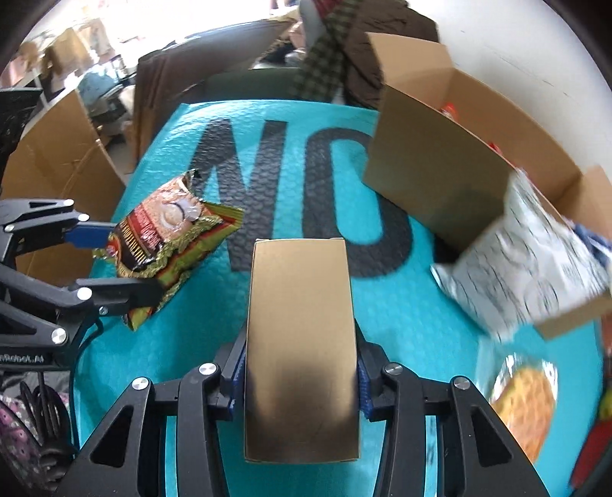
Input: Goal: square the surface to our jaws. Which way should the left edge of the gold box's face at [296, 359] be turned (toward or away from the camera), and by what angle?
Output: Turn it 1 deg toward the camera.
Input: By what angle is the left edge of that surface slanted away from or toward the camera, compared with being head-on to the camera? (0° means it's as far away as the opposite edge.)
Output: 2 deg away.
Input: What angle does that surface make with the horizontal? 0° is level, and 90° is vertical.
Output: 3 deg.
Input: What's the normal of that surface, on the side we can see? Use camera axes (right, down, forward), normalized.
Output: [-0.01, -0.53, -0.85]
